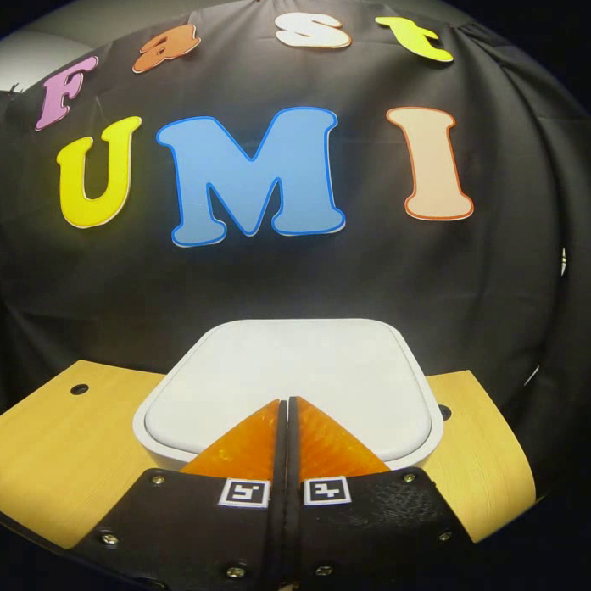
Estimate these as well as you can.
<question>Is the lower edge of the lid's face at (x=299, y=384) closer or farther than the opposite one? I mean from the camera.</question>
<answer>Closer.</answer>
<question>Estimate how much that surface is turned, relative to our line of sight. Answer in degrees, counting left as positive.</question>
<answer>2</answer>
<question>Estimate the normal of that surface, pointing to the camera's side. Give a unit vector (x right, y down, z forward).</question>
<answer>x=-0.04, y=-0.95, z=-0.32</answer>
